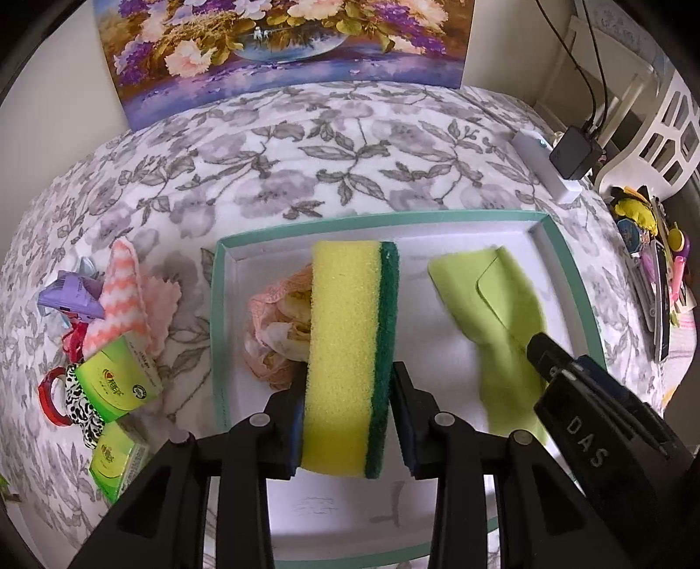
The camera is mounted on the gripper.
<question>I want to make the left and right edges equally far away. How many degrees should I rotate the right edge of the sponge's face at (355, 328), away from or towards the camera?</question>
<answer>Turn it away from the camera by 3 deg</answer>
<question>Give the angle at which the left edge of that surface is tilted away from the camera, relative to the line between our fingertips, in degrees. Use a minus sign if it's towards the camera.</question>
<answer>5</answer>
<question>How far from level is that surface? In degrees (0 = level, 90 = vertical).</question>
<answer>19 deg</answer>
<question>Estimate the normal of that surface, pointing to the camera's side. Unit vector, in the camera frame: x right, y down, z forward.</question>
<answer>(-0.08, -0.10, -0.99)</answer>
